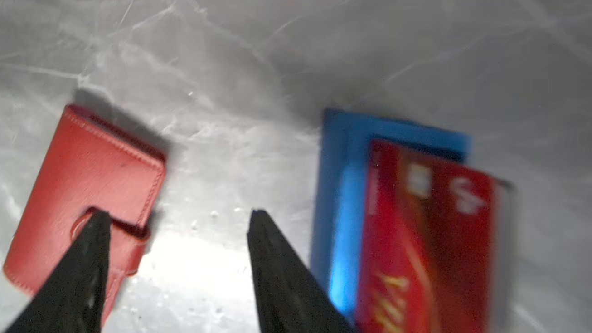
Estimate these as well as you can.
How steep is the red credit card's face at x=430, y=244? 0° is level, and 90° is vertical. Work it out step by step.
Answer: Normal (right, down, forward): (-0.81, -0.09, -0.57)
Up: (0.11, 0.22, -0.97)
Result: 63 degrees
